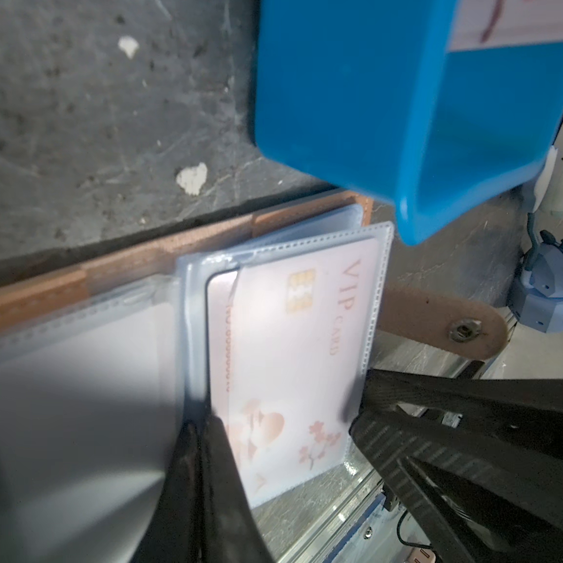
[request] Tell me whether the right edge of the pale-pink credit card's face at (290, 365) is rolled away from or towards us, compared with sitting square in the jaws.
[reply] Away from us.
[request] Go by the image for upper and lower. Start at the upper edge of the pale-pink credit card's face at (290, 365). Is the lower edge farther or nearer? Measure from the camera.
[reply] Farther.
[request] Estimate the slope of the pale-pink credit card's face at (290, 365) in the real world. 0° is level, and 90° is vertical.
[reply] 14°.
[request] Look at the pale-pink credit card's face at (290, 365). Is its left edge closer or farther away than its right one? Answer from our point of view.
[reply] Closer.
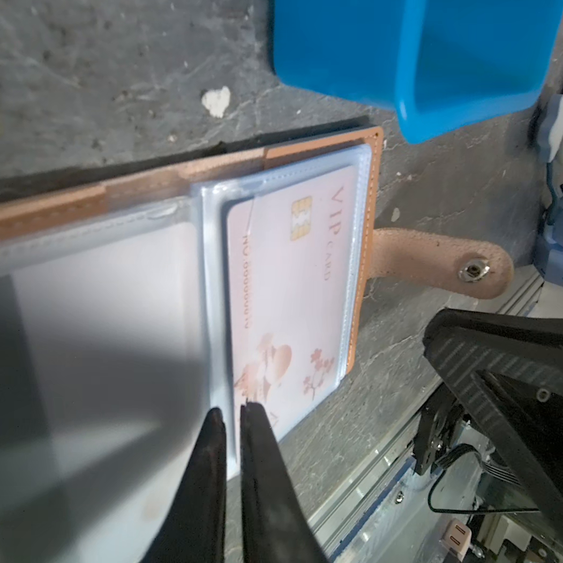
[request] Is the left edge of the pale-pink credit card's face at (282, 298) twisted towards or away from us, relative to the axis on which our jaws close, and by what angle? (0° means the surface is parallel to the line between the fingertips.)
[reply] Towards us by 40°.
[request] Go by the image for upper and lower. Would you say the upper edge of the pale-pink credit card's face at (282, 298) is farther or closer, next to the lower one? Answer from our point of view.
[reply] Closer.
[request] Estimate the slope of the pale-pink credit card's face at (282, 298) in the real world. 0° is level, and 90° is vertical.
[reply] 1°.
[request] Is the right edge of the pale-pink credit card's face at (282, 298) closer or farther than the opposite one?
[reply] Farther.
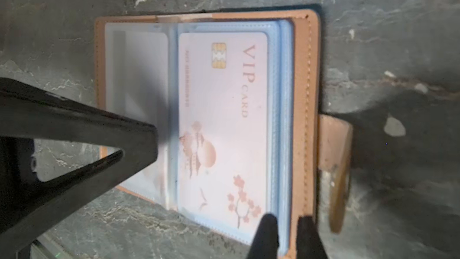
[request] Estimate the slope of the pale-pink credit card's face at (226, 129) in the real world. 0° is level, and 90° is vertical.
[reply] 1°.
